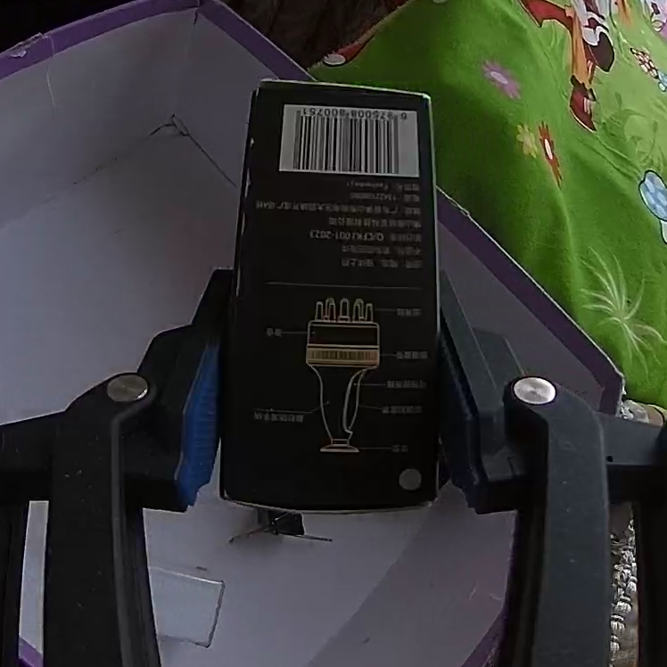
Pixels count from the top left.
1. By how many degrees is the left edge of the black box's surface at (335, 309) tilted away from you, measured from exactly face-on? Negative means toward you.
-2
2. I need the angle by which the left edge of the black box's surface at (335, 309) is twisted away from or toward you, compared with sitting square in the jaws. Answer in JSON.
{"direction": "toward", "degrees": 1}
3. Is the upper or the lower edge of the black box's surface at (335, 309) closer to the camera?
The lower edge
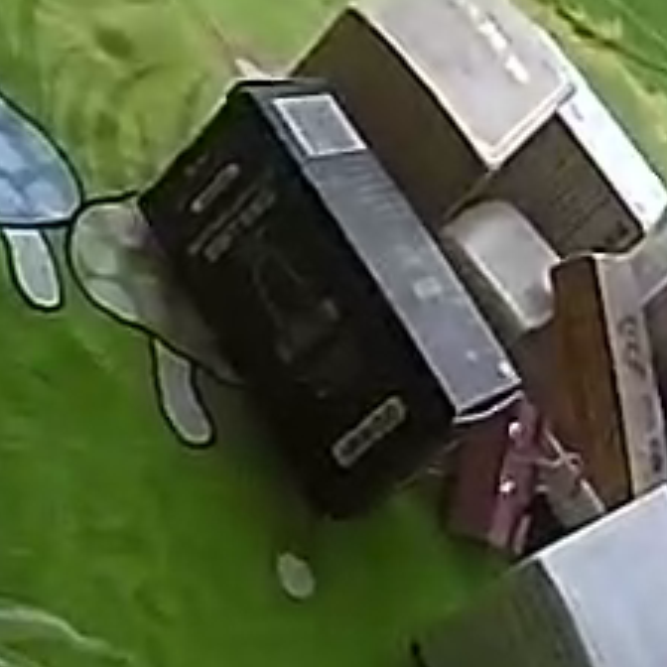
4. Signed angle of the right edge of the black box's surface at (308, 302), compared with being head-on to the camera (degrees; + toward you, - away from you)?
27
